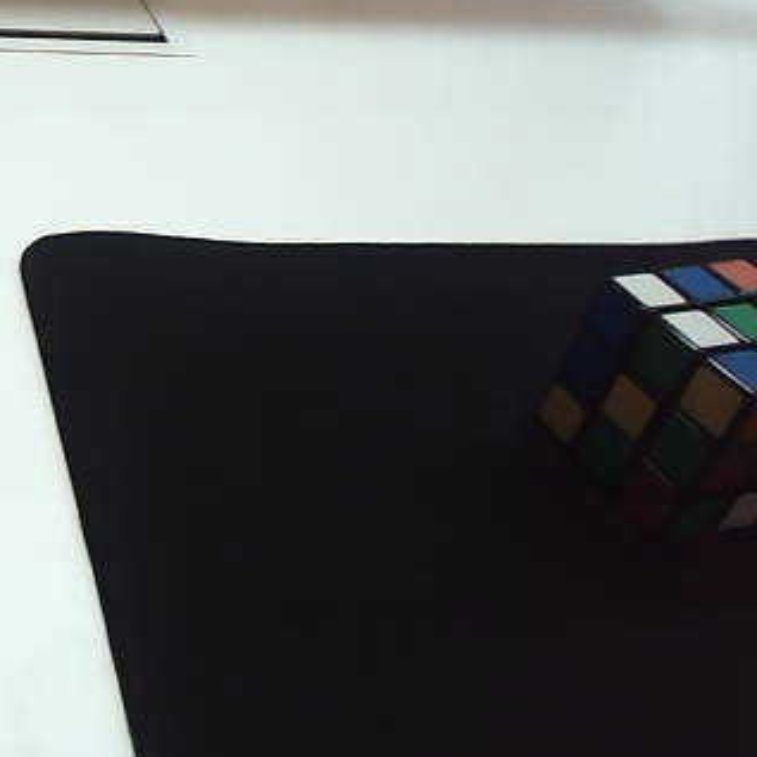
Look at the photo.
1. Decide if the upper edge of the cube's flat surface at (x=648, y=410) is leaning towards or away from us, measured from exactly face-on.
towards
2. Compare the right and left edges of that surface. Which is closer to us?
right
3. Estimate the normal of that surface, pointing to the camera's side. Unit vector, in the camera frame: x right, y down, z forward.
(-0.80, 0.13, -0.59)
